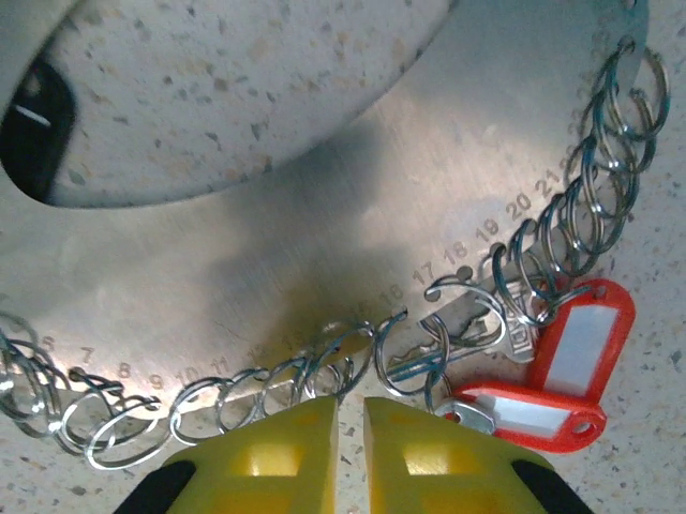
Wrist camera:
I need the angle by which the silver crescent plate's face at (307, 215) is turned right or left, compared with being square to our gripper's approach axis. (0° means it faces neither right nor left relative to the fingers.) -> right by 5 degrees
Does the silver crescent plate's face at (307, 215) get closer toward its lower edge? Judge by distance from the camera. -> no
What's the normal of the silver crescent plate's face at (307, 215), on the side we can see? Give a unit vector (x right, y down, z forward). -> [0.08, 0.25, -0.96]
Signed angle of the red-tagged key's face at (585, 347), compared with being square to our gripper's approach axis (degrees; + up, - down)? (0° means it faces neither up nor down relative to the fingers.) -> 13
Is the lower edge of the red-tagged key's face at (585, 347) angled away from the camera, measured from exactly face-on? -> yes
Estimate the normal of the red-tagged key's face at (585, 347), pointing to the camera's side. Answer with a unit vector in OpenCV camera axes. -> [-0.01, 0.21, -0.98]
